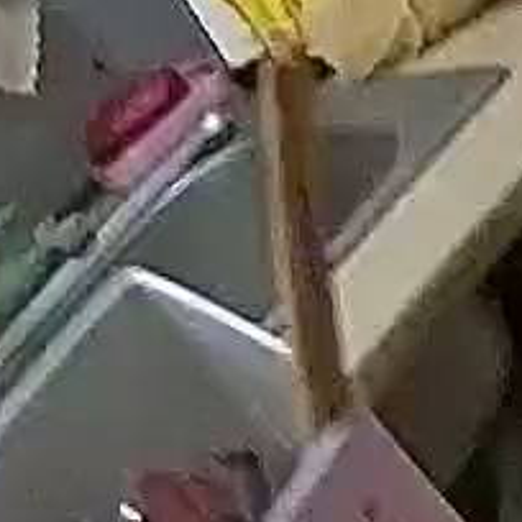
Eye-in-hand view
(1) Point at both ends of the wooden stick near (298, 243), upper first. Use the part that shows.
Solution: (277, 57) and (329, 429)
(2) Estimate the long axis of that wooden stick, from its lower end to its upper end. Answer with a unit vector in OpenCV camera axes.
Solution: [-0.13, -0.95, -0.29]
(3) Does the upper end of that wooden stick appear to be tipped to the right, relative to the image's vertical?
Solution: No.
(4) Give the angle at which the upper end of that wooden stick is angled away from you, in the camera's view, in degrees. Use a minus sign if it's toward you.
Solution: -17
